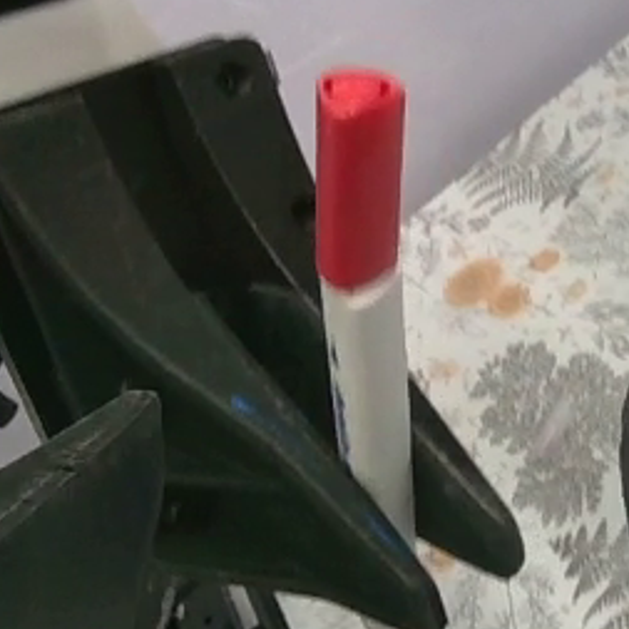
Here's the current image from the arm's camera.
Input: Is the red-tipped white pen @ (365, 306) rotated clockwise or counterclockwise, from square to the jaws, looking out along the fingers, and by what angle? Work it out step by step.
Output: Ends: upper (346, 70); lower (383, 543)
Axis, lower to upper (right, down, forward): [-0.09, -0.79, -0.60]
Fingers: [0.06, -0.78, 0.62]
Result: 2 degrees counterclockwise
